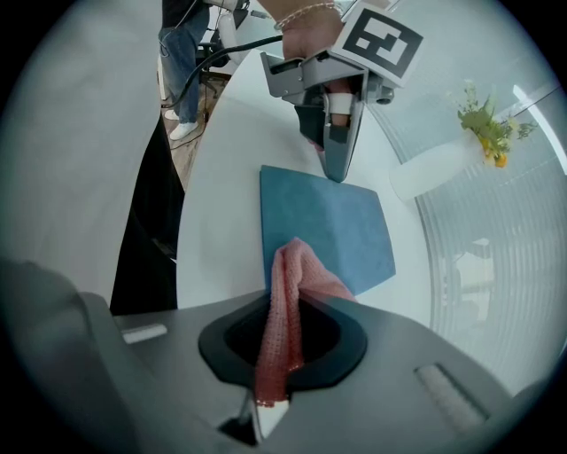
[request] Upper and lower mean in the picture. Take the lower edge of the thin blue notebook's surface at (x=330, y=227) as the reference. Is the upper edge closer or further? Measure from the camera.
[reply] further
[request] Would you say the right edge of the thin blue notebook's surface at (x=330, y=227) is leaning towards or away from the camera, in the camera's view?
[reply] away
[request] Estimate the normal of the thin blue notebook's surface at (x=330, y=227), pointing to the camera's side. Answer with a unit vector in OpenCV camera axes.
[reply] x=0.39, y=-0.24, z=-0.89
